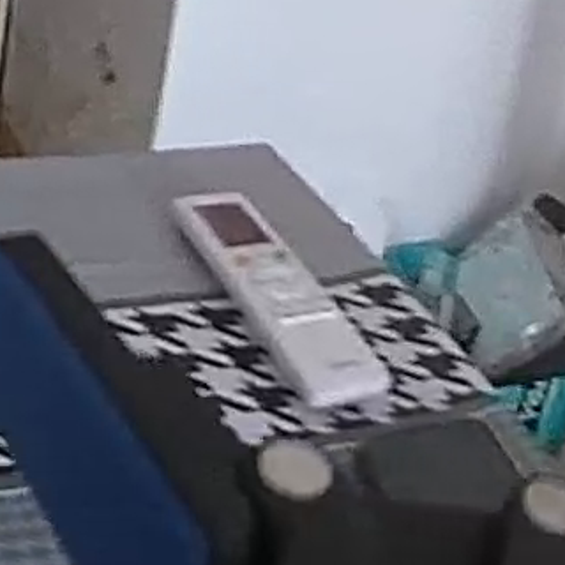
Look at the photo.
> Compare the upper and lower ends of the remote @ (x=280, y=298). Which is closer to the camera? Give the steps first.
Ends: lower (x=363, y=412); upper (x=193, y=186)
Axis, upper to lower (right, down, forward): (0.47, 0.54, -0.70)
Result: lower
